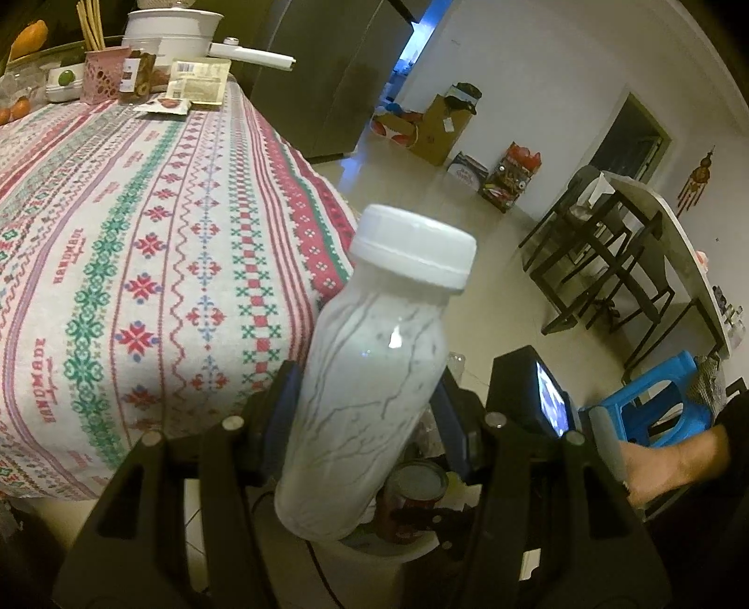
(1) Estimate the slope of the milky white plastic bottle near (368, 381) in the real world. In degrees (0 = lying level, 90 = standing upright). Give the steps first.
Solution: Ends: upper (426, 217); lower (302, 537)
Axis, lower to upper (right, down, forward): [0.33, -0.94, -0.11]
Up: [0.42, -0.66, -0.62]
Result: 56°
